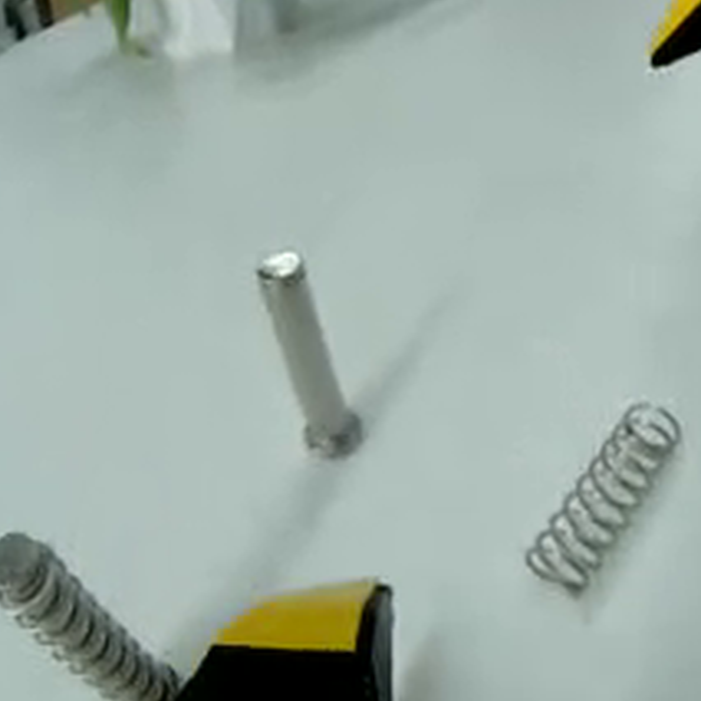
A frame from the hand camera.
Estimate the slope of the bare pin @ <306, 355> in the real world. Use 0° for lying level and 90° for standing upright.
89 deg
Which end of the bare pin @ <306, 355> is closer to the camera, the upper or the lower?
the upper end
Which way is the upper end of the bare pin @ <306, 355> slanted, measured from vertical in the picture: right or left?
left
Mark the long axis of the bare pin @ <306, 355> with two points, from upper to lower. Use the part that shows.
<274, 254> and <341, 456>
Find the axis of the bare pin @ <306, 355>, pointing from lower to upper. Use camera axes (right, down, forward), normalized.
[-0.21, -0.75, -0.63]
